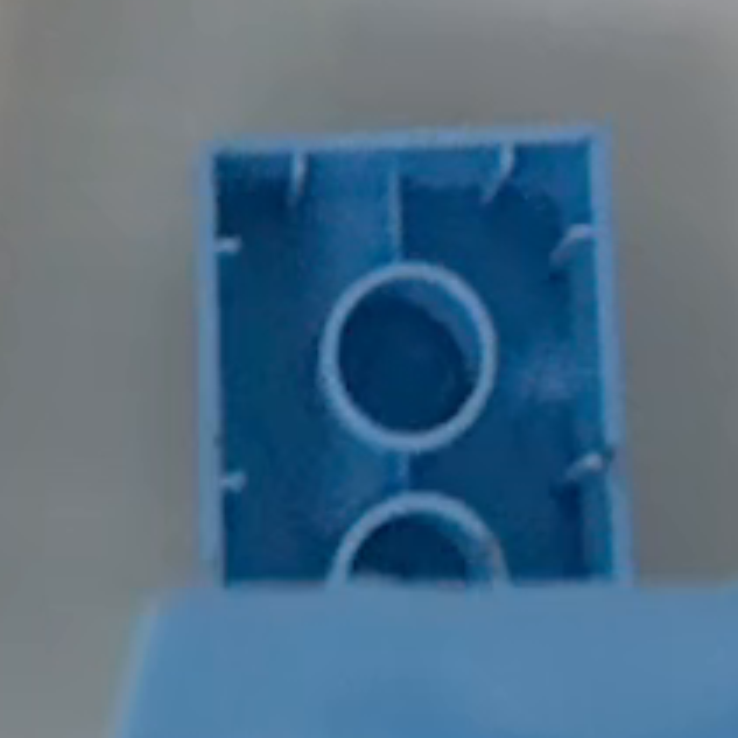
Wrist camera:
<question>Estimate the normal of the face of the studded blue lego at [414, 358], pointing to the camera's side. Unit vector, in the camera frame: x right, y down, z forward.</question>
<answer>[0.01, -0.15, -0.99]</answer>
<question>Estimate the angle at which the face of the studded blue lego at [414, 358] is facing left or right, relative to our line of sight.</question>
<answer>1 deg right</answer>
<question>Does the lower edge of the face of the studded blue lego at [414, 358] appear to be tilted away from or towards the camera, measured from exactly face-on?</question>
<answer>Towards the camera</answer>
